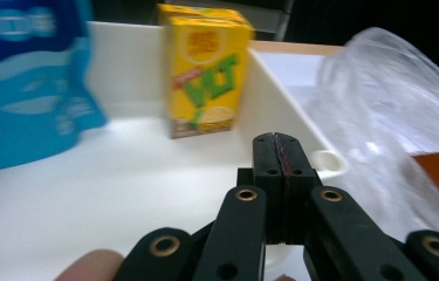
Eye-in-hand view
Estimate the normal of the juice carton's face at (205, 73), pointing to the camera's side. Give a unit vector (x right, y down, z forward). [0.35, 0.65, -0.68]
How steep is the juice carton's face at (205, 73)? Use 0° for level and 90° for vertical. 88°
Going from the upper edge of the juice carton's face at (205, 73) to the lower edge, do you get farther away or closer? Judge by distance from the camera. Farther away
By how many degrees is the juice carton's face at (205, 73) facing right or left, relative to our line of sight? 20° right
